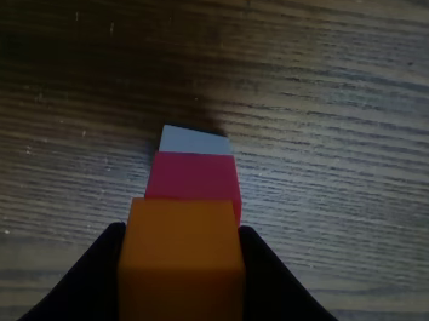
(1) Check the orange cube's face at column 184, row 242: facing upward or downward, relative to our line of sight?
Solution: upward
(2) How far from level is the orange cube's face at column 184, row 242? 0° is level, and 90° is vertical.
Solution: 85°
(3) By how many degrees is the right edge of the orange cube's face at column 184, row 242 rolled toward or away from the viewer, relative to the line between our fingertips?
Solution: 0°
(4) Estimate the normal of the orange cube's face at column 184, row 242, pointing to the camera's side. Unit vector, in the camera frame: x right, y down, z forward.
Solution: x=0.03, y=-0.86, z=-0.50
